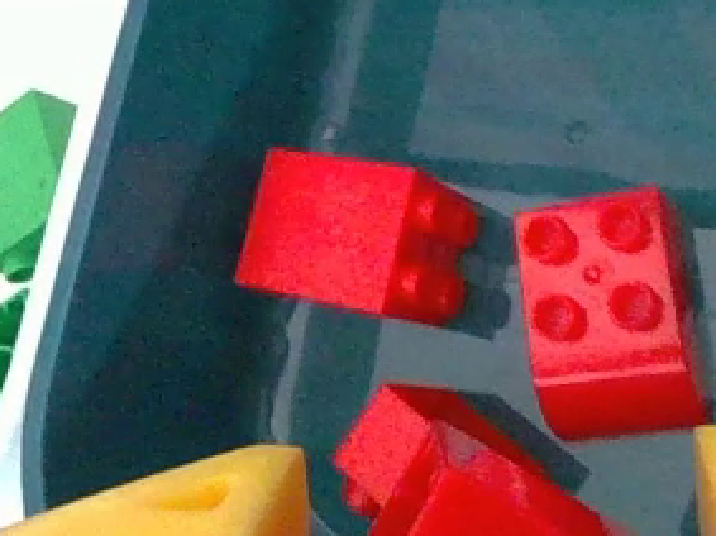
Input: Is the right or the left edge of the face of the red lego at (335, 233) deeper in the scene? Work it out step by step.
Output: Normal (right, down, forward): (-0.47, -0.14, -0.87)
Result: Left
